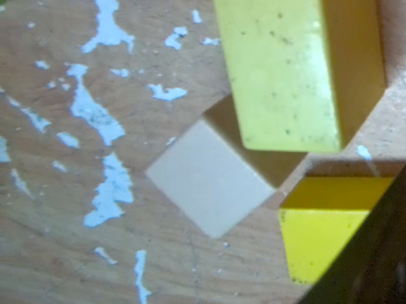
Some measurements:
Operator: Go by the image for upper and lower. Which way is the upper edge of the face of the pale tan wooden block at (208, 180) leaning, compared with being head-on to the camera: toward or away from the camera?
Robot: toward
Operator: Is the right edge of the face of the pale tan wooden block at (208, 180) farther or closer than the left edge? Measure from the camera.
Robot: closer
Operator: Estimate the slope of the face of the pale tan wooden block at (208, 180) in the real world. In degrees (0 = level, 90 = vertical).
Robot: 1 degree
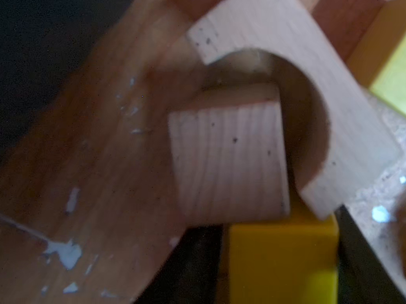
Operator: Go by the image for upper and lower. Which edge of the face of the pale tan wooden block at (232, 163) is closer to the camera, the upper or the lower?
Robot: upper
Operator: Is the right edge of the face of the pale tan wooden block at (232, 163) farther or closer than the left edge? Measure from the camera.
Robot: closer
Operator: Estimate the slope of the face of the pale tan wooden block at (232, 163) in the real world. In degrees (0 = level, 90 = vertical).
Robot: 1 degree
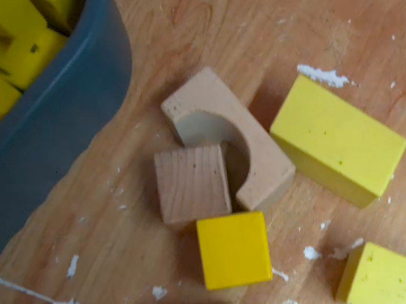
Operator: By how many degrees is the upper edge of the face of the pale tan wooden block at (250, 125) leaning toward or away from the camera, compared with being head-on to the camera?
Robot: 23 degrees away
